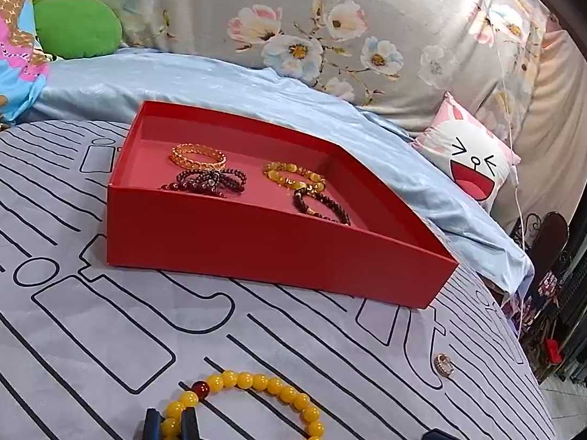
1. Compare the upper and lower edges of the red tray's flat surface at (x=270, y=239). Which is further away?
Lower.
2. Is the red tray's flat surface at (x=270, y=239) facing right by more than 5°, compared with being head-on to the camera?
Yes.
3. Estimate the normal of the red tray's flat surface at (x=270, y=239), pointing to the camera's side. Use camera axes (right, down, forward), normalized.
(0.27, 0.55, -0.79)
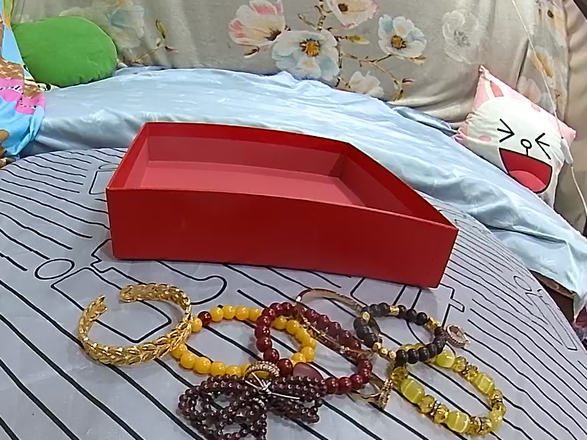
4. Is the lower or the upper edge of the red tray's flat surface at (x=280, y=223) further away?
Lower.
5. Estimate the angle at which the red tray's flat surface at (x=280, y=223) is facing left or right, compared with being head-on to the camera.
12° right.
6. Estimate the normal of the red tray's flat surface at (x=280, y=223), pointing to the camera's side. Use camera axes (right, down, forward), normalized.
(0.21, 0.44, -0.87)
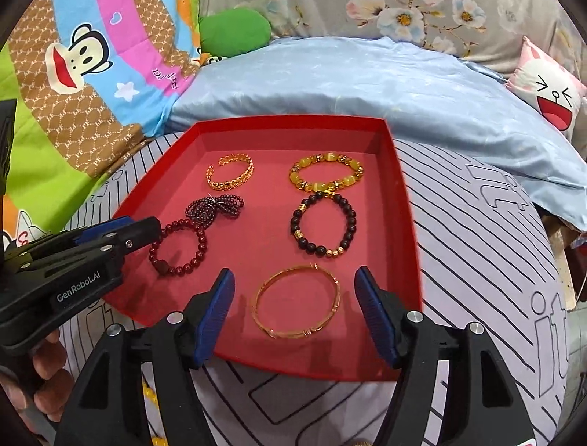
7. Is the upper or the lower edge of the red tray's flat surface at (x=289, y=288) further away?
Upper.
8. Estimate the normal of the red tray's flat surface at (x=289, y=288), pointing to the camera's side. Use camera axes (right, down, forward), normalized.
(-0.10, -0.63, -0.77)
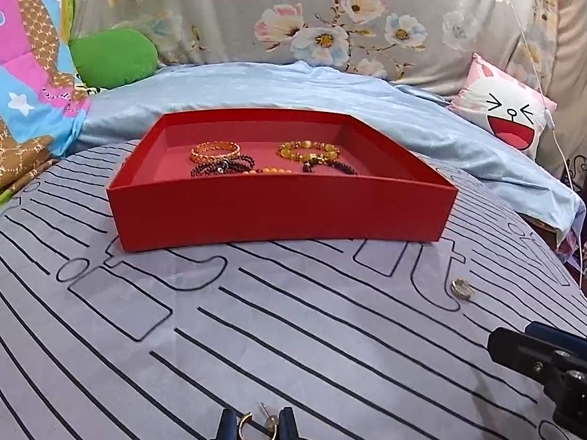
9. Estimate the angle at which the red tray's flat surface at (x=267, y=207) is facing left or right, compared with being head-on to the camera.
9° right.
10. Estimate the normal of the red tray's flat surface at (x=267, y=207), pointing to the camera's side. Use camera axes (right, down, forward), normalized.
(0.20, 0.54, -0.82)
